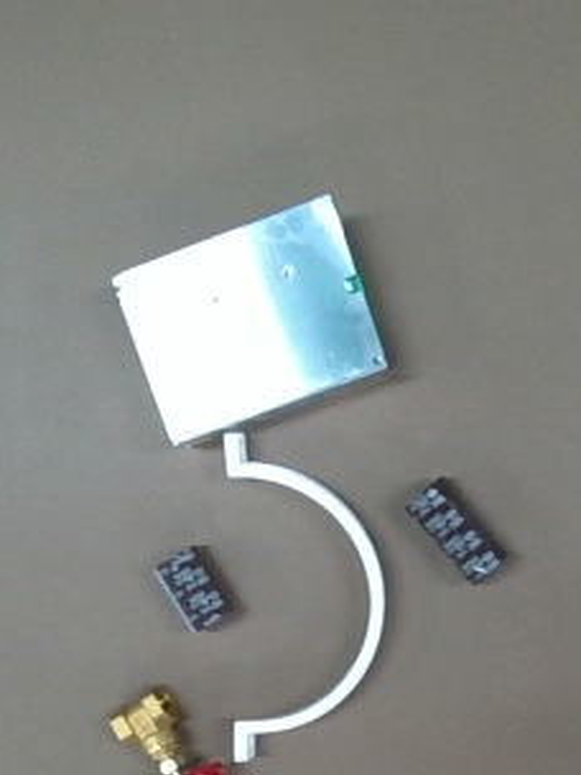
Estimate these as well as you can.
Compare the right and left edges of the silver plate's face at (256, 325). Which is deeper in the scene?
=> The left edge
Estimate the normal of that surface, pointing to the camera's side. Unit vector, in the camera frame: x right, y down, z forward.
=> x=-0.12, y=-0.07, z=-0.99
